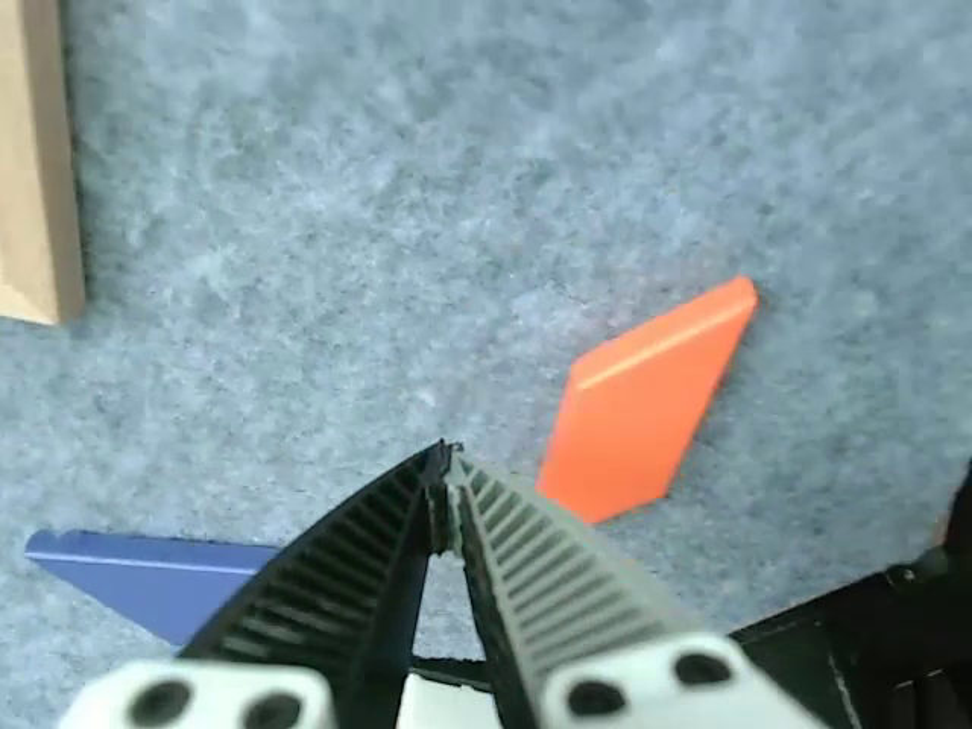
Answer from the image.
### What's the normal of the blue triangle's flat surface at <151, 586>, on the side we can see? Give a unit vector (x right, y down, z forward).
(-0.09, 0.55, -0.83)

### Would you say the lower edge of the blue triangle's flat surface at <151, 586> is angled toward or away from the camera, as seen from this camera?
away from the camera

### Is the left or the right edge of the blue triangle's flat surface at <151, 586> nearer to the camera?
the right edge

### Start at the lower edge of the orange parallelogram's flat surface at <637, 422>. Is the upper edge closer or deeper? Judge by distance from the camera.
closer

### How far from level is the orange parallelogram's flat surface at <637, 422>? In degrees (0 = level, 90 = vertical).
2°

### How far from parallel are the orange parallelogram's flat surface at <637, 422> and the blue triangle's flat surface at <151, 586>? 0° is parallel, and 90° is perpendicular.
1°

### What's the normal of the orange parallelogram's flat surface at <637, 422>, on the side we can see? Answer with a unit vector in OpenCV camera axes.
(-0.09, 0.57, -0.82)

